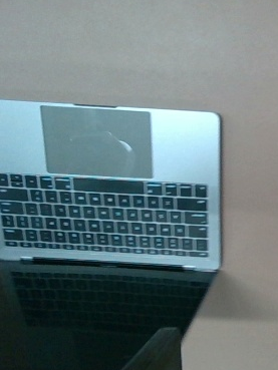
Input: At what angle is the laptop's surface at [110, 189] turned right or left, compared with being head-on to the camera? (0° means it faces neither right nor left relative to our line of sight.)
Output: Left by 28 deg.
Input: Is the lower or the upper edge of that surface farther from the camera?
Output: Lower.
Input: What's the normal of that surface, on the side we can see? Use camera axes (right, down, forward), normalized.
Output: x=-0.41, y=0.22, z=-0.89
